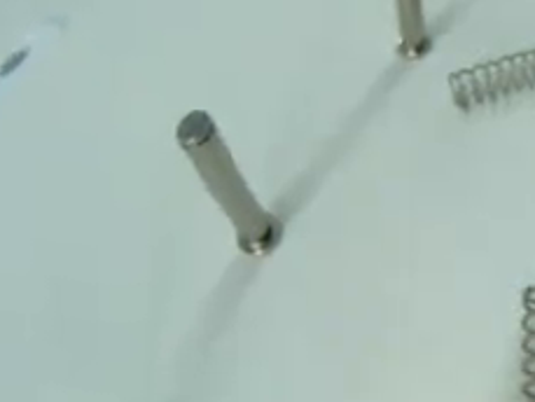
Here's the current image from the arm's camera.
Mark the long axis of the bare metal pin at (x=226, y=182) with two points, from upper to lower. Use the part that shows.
(x=187, y=114) and (x=269, y=249)
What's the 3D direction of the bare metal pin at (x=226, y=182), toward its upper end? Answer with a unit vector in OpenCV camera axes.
[-0.34, -0.57, -0.75]
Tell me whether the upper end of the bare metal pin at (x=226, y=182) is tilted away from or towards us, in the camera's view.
towards
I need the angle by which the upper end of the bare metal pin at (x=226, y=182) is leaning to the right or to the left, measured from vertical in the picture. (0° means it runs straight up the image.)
31° left
